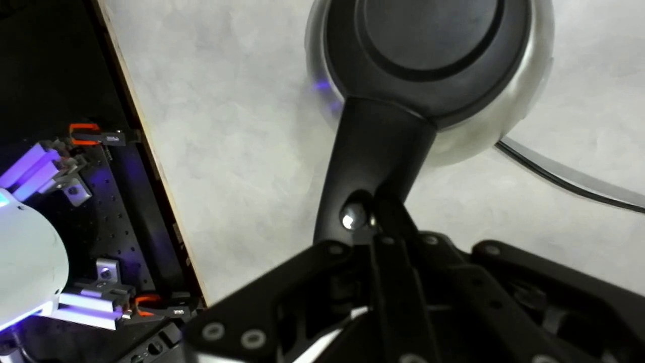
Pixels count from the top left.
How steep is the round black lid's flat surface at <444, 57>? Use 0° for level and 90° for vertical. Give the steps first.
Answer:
Normal (right, down, forward): x=-0.25, y=0.12, z=-0.96
Up: x=-0.22, y=0.22, z=-0.95
Result: 6 degrees
